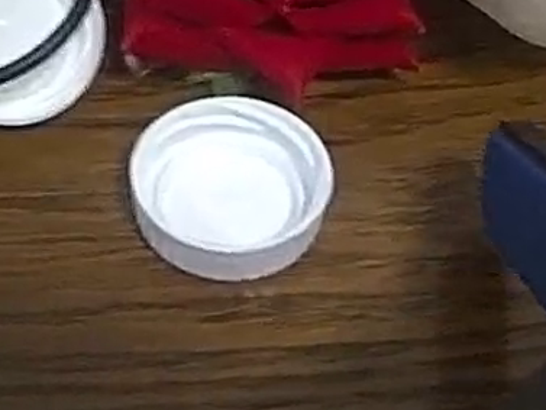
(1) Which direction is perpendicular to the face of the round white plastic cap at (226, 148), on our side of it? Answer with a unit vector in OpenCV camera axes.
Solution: [0.01, -0.49, -0.87]
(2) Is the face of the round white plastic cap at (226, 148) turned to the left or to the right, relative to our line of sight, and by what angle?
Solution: 2 degrees left
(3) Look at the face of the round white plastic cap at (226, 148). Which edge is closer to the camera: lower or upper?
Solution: Lower
